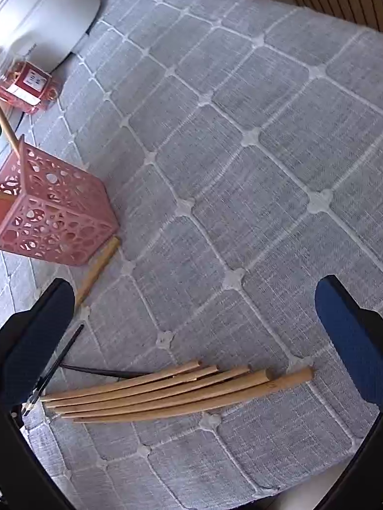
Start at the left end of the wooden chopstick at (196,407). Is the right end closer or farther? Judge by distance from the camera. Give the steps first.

Ends: right (313,372); left (76,420)
Axis, left to right (right, down, forward): x=0.76, y=-0.46, z=-0.47
Result: Closer

